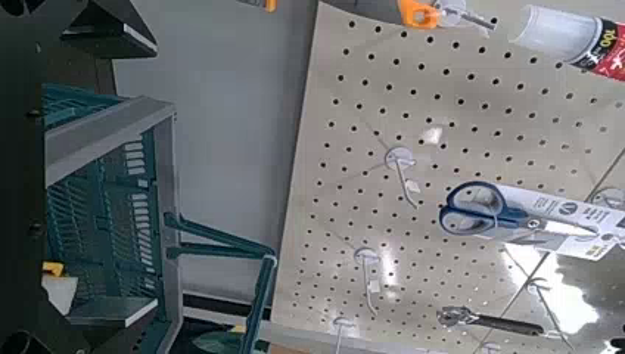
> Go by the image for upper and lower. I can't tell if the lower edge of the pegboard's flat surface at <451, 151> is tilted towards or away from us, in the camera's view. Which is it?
away
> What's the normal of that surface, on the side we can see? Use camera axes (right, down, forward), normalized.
(-0.09, 0.49, -0.87)
